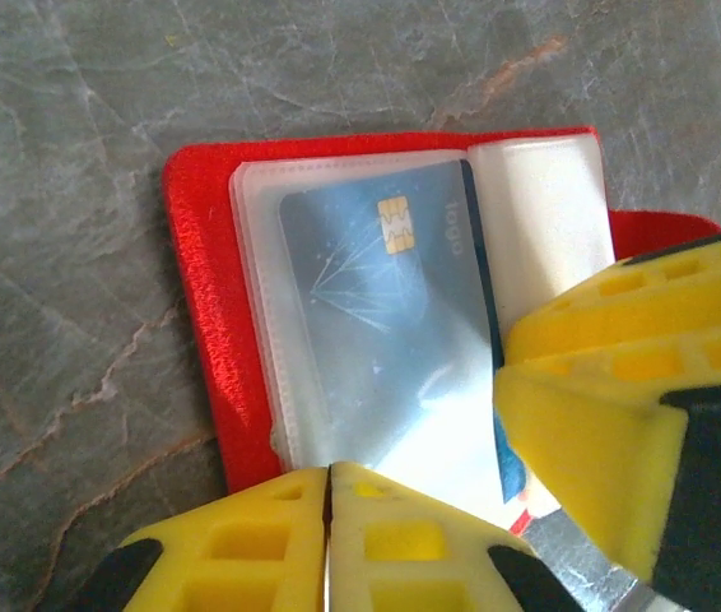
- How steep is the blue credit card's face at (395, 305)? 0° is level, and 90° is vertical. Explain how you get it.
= Normal (right, down, forward): x=0.63, y=-0.01, z=-0.78
Up: x=0.64, y=-0.04, z=-0.76
Result: 2 degrees
